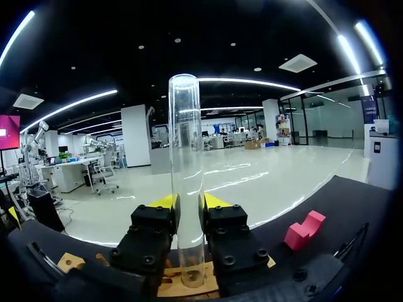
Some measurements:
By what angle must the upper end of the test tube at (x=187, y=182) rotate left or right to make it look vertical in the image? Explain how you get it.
Ends: upper (x=184, y=74); lower (x=193, y=287)
Result: Turn it 3 degrees right.

